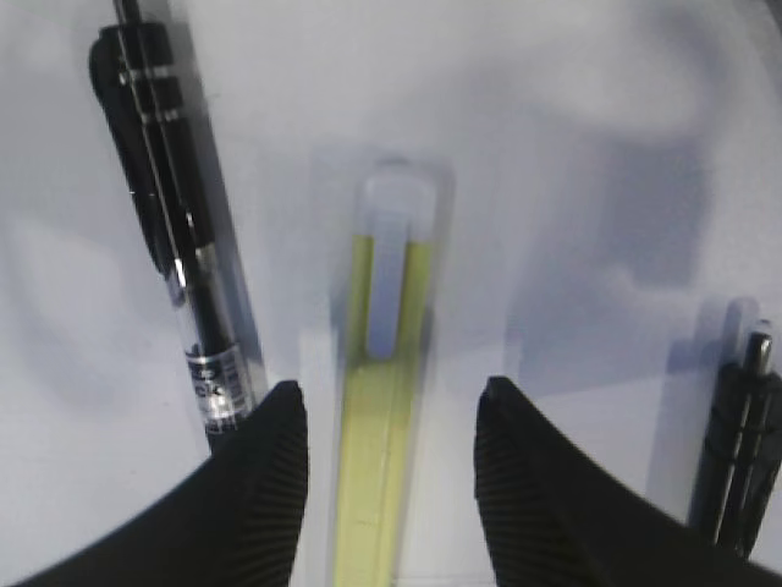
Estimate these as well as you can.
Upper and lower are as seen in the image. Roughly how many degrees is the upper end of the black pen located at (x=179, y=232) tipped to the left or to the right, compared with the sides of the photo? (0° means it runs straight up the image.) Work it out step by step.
Ends: upper (x=115, y=0); lower (x=236, y=441)
Result: 15 degrees to the left.
